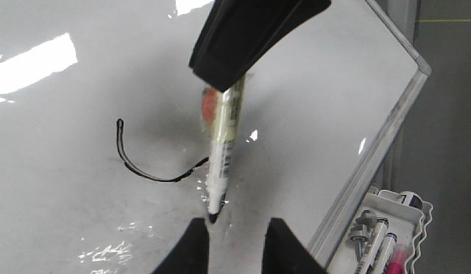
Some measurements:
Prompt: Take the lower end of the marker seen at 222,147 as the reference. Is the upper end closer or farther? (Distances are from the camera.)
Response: Closer.

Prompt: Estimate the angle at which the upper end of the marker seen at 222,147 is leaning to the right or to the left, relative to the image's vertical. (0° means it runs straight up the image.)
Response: 9 degrees right.

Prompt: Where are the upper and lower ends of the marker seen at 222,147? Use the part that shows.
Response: 233,74 and 210,222

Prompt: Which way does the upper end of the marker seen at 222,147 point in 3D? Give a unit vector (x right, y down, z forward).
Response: x=0.16, y=-0.93, z=-0.34

